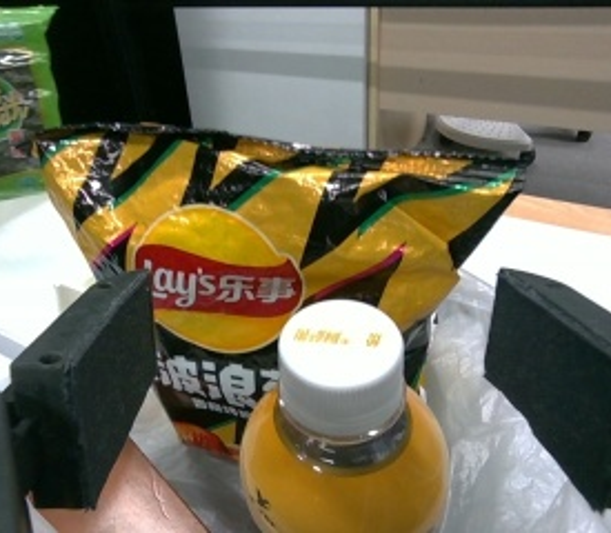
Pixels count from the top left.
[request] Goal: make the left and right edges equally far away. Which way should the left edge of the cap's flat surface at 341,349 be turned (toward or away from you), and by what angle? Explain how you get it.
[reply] Normal (right, down, forward): [-0.07, -0.75, -0.66]
Result: turn it 1 deg toward me
